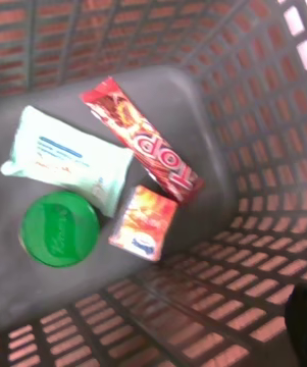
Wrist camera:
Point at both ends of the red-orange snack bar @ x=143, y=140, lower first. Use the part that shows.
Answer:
x=192, y=195 and x=92, y=85
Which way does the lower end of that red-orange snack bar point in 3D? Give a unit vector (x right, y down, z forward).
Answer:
x=0.67, y=0.74, z=0.11
